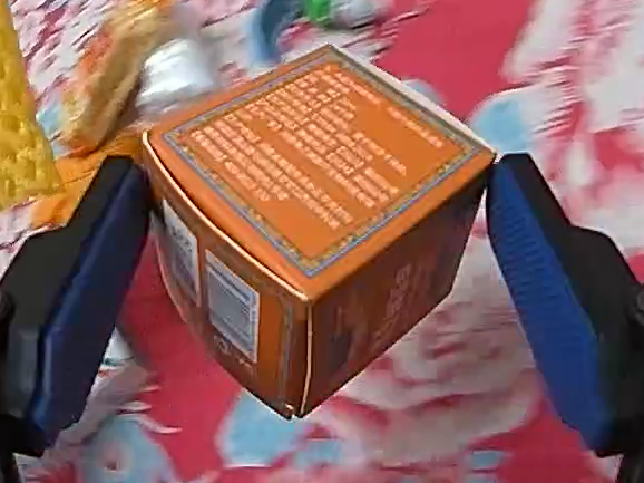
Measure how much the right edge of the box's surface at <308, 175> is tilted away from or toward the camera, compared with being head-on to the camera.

away by 5°

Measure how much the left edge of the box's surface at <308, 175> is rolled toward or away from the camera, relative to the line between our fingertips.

toward by 4°

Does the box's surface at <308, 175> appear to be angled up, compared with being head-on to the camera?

yes

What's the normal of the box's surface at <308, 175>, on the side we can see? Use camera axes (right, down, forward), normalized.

x=0.08, y=-0.58, z=-0.81

